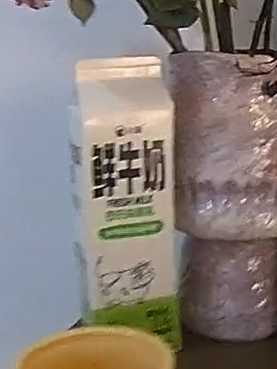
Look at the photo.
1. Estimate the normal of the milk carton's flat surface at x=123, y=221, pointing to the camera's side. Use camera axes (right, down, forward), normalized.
x=0.24, y=0.17, z=-0.95
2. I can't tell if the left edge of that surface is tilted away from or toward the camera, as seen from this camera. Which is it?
toward the camera
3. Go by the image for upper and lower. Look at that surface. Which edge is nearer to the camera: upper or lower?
the upper edge
